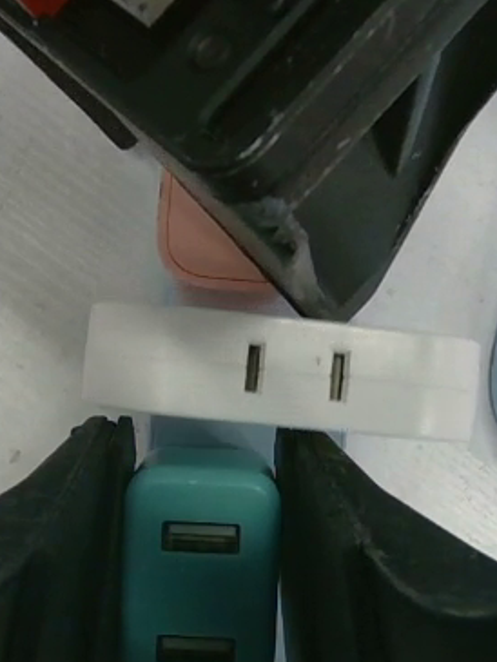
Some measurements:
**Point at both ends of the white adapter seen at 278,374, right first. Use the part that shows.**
478,400 and 86,348

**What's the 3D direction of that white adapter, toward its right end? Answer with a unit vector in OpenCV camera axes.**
[0.99, 0.13, 0.06]

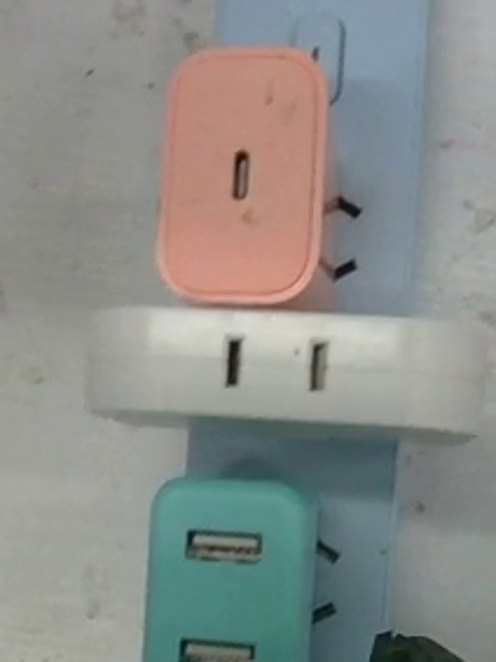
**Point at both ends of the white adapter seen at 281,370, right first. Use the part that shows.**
482,379 and 85,361

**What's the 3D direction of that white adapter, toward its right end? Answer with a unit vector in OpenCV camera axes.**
[0.99, 0.04, -0.14]

